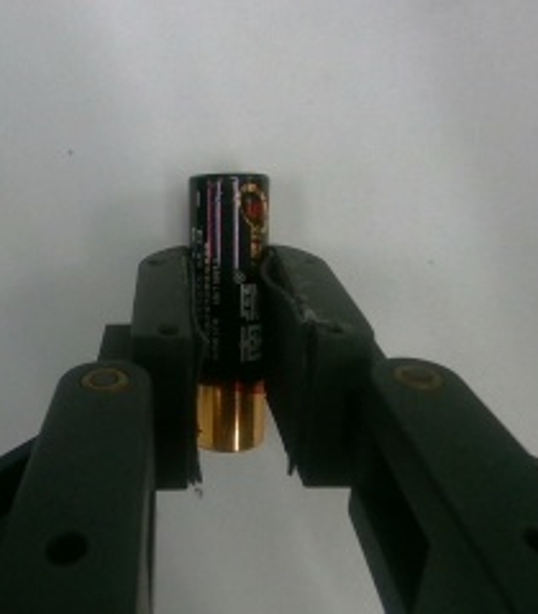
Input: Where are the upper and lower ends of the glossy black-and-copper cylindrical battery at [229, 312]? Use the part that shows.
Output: [225, 174] and [233, 451]
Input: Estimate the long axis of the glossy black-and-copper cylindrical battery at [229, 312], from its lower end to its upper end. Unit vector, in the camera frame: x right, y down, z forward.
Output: [-0.01, -0.98, -0.18]
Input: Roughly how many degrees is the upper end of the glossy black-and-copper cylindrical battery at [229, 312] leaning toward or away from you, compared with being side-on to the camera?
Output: toward by 12°
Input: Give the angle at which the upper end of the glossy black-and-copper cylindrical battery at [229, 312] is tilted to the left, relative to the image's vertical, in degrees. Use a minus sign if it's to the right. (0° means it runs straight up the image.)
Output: 2
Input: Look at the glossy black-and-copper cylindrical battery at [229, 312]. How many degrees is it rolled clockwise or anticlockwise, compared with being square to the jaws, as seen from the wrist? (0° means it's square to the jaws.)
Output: anticlockwise by 3°
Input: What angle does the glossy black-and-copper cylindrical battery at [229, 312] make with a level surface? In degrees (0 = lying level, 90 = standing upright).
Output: 0°
